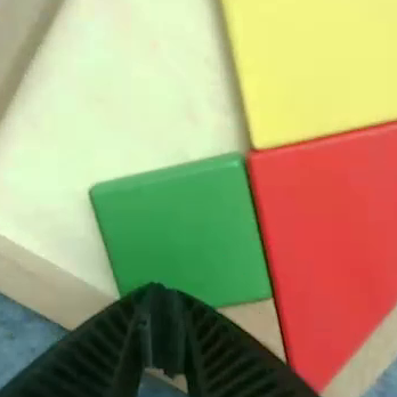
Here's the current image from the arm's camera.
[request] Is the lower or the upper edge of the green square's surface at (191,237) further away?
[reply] lower
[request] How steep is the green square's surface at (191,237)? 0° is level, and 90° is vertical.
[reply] 2°
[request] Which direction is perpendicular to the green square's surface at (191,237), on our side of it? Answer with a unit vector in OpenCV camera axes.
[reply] (-0.07, 0.28, -0.96)
